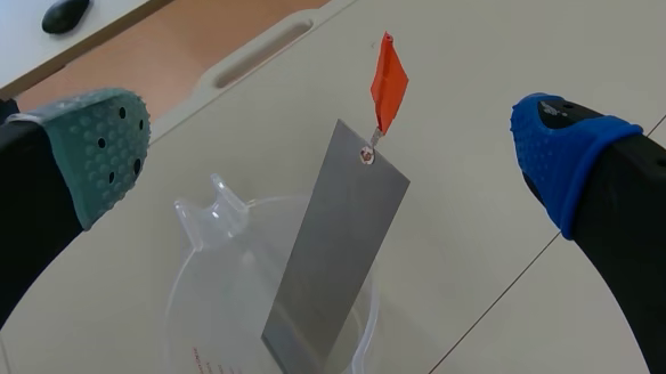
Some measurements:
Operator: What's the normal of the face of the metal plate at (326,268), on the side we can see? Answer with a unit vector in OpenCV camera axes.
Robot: [-0.73, 0.23, -0.65]
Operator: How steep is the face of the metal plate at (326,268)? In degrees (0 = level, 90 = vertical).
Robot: 51 deg.
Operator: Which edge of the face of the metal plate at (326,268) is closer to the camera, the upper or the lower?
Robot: Upper.
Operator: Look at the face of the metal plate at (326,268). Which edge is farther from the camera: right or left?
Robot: Left.
